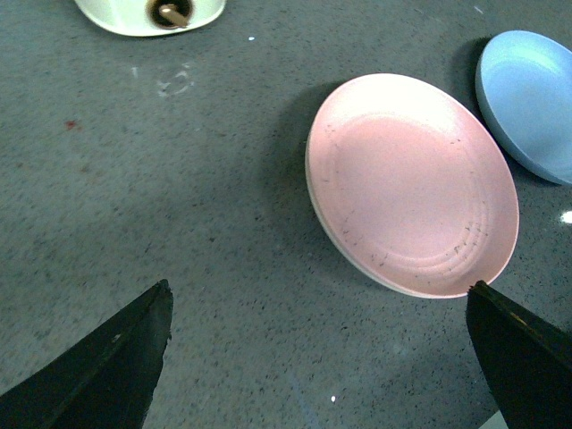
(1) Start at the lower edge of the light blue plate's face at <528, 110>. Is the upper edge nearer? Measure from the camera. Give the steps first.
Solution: Normal (right, down, forward): x=0.25, y=-0.34, z=-0.91
Result: Nope
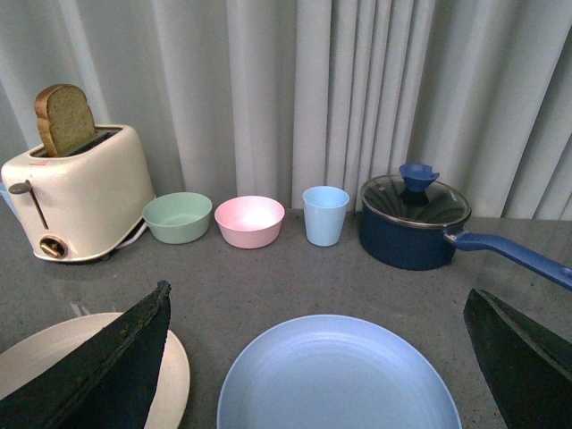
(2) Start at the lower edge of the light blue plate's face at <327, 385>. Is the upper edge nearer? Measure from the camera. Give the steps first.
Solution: Normal (right, down, forward): x=0.01, y=-0.83, z=-0.55
Result: Nope
